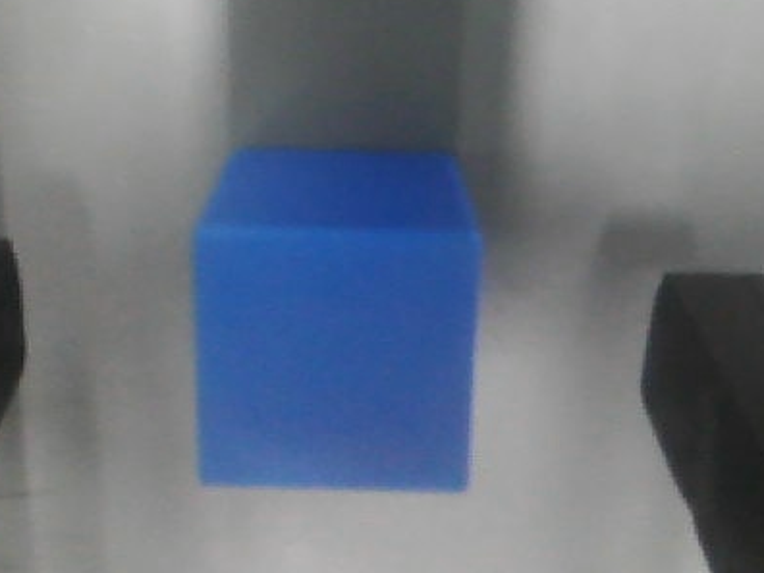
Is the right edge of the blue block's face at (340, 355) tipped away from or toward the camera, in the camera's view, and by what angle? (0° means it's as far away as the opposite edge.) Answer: 0 degrees
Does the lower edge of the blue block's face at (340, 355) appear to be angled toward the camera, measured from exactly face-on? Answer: no
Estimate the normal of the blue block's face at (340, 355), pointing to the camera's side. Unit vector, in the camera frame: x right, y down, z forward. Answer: (0.04, 0.37, -0.93)
